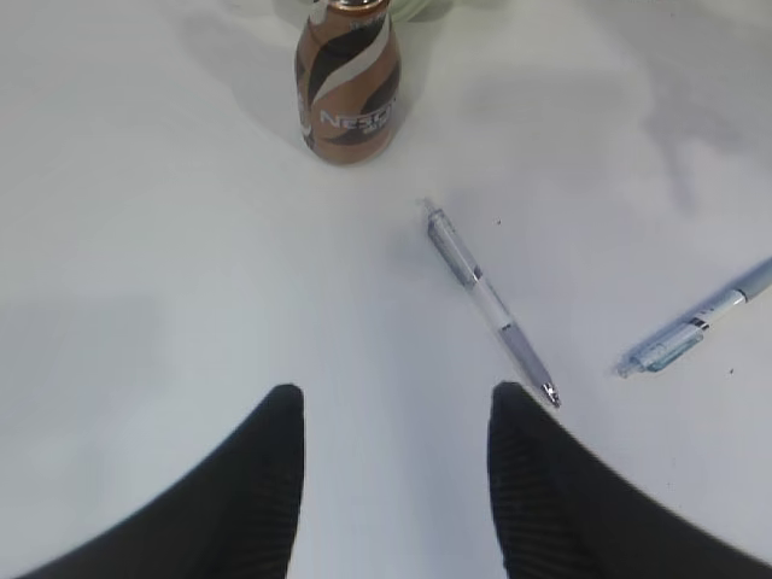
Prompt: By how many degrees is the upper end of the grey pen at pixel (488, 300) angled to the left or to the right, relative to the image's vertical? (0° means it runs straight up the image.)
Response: 34 degrees to the left

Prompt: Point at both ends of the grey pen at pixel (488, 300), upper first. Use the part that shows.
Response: (421, 202) and (559, 405)

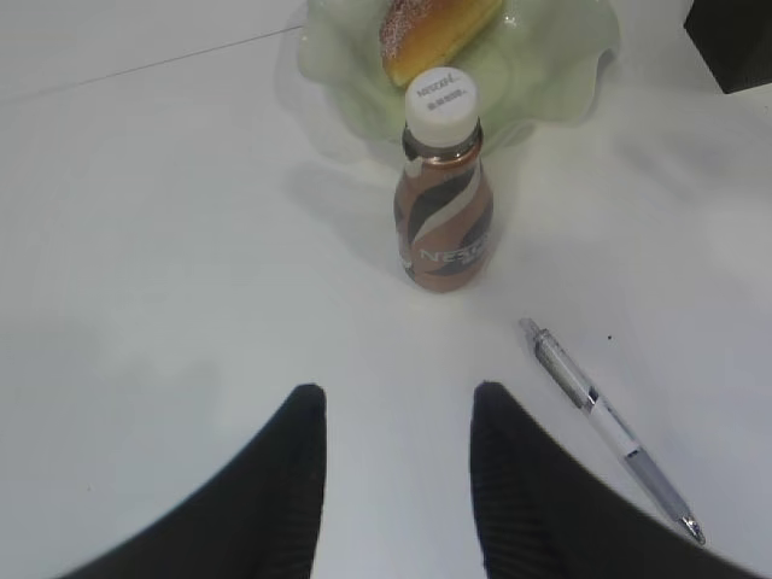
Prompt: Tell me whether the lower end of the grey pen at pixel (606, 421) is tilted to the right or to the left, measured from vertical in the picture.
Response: to the right

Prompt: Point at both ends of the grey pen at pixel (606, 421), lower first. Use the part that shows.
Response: (705, 543) and (522, 319)

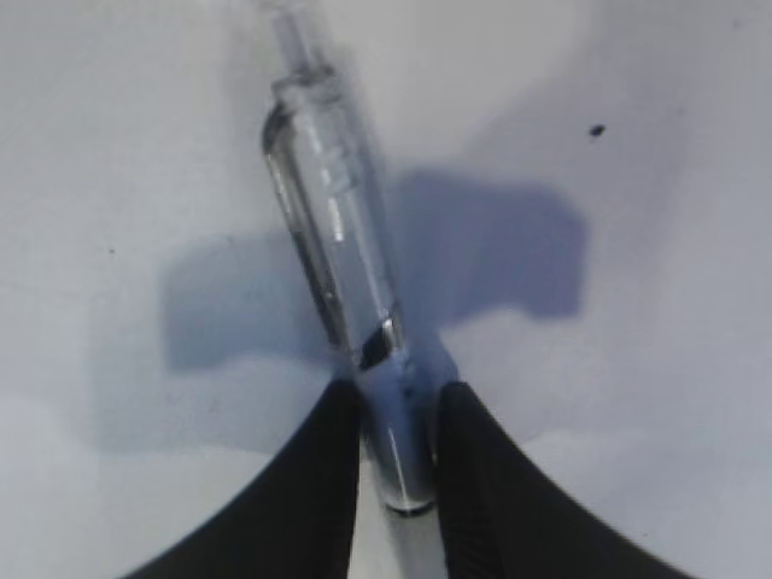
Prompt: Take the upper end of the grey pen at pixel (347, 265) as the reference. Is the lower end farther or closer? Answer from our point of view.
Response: farther

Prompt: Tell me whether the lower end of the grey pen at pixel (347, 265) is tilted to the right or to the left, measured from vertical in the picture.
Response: to the right

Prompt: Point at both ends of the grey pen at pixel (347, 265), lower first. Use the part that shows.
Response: (419, 512) and (272, 11)

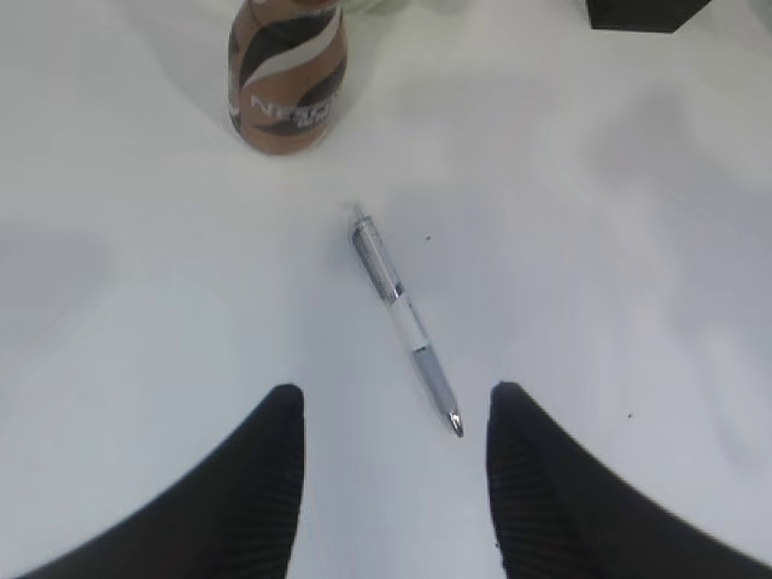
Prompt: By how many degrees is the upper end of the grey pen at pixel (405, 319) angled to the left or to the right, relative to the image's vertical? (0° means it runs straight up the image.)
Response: 26 degrees to the left

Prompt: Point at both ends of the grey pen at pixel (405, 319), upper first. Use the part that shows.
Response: (351, 208) and (462, 436)

